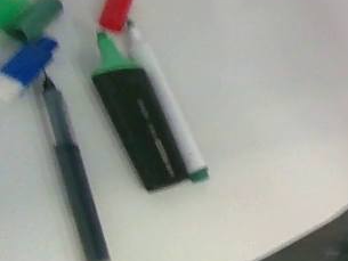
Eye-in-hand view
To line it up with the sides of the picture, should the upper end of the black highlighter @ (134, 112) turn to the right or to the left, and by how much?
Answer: turn it 24 deg to the right
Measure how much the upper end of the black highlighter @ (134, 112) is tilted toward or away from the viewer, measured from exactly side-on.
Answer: 15 deg away from the viewer
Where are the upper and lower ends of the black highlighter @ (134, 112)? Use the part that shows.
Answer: (99, 32) and (167, 185)
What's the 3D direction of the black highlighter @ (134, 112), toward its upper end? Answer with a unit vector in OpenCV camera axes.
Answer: [-0.35, -0.91, 0.21]
